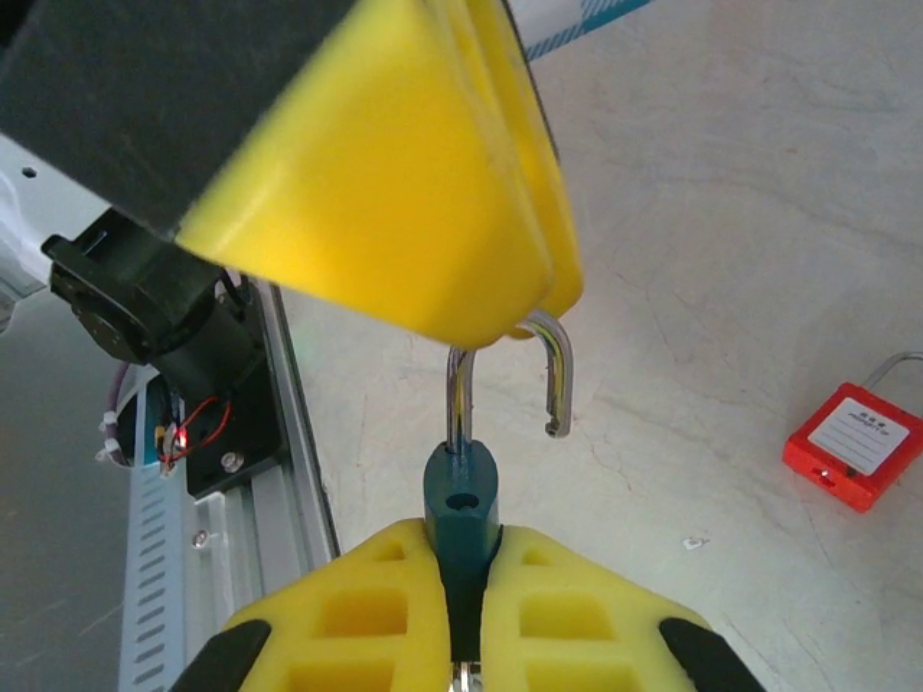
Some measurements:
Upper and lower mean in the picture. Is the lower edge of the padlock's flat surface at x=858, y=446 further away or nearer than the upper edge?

nearer

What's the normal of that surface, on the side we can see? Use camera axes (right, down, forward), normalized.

(-0.30, -0.62, -0.72)

